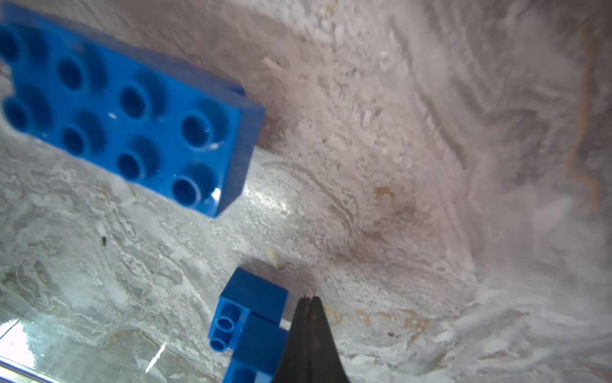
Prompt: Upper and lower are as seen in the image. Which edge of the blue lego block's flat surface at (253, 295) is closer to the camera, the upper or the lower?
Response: Lower.

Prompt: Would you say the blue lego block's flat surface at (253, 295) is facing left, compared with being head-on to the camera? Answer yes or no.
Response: No.

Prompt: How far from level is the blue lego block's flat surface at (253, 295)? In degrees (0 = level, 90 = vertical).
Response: 86°.

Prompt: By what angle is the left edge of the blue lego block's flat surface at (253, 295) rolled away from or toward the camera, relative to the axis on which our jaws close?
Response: Toward by 21°.

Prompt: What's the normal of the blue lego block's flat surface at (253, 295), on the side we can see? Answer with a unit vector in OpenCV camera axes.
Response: [0.36, -0.81, -0.46]

